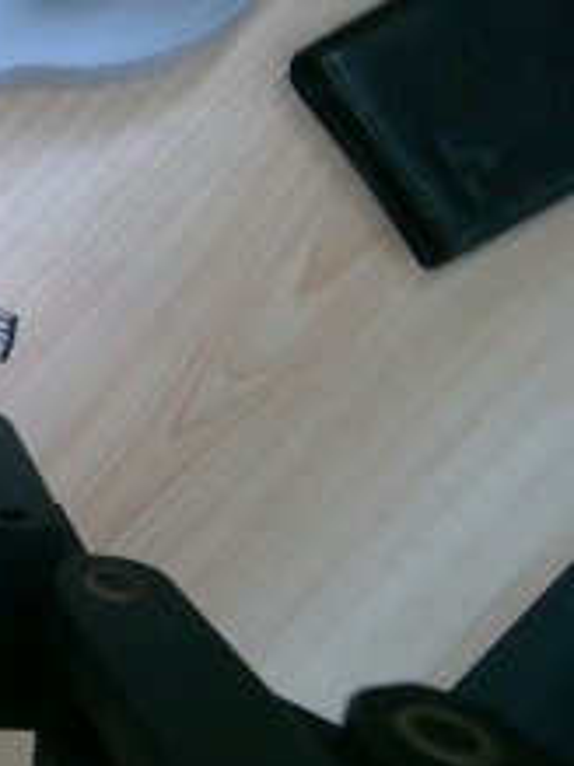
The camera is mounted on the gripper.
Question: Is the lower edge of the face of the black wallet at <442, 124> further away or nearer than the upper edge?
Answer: nearer

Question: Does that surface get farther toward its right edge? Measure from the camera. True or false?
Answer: true

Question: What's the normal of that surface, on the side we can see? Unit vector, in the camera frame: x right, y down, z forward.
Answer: [0.44, -0.10, -0.89]

